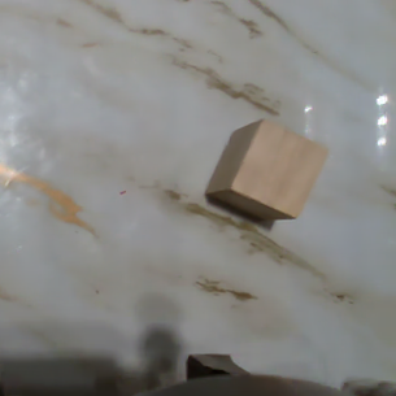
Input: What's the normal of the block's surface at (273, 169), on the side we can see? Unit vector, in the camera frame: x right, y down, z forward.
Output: [0.35, -0.03, -0.94]
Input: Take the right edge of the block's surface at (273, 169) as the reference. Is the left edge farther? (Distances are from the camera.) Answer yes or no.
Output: No.
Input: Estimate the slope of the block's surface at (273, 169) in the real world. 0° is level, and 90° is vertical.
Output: 2 degrees.
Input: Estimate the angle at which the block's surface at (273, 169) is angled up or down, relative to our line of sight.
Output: Up by 4 degrees.
